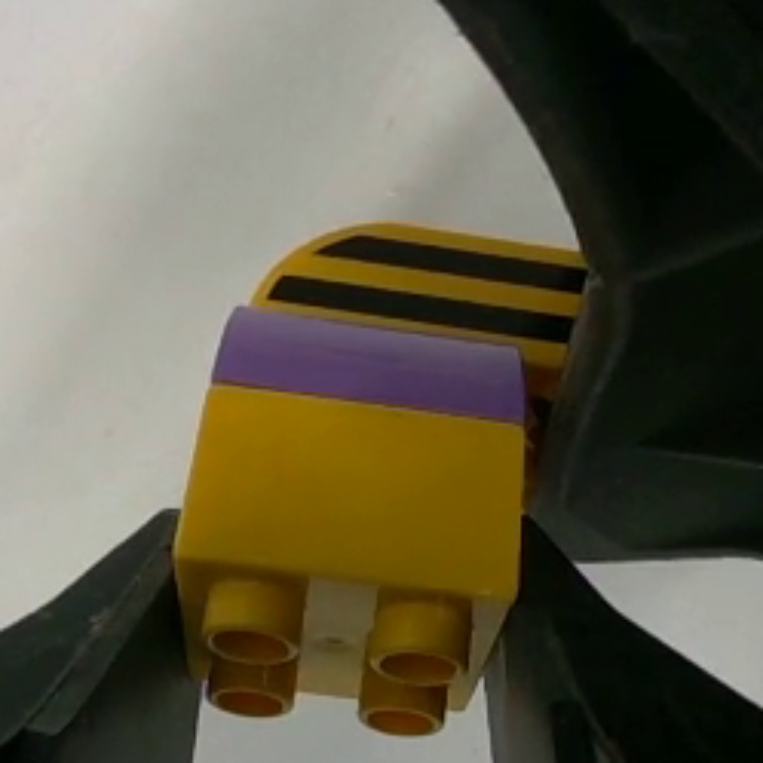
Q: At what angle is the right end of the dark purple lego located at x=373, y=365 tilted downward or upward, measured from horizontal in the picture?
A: Downward by 7 deg.
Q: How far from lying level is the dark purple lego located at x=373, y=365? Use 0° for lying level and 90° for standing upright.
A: 3 deg.
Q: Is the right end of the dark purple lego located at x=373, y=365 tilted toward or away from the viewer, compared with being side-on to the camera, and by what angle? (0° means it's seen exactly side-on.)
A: Toward the viewer by 3 deg.
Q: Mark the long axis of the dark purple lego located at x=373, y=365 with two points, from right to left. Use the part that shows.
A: x=528, y=385 and x=217, y=345
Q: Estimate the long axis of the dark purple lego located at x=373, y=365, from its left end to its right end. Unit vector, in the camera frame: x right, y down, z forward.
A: (0.99, 0.13, -0.04)
